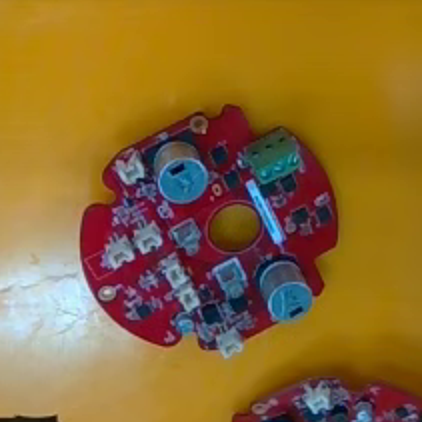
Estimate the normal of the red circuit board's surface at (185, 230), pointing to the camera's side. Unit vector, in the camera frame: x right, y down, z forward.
(0.16, 0.47, -0.87)
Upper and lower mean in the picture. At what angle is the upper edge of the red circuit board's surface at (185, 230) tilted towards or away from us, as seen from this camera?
towards us by 30 degrees
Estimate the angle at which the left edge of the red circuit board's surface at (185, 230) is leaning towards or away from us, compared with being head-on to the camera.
towards us by 8 degrees
